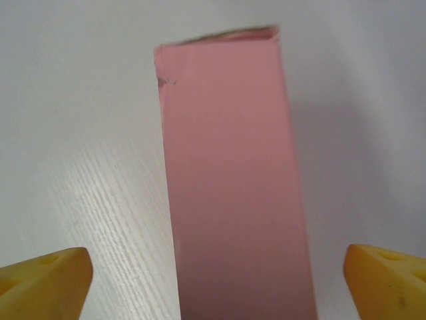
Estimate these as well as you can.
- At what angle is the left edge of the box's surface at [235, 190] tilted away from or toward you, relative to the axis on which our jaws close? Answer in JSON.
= {"direction": "away", "degrees": 3}
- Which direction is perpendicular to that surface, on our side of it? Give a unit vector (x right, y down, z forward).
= x=-0.06, y=-0.09, z=-0.99
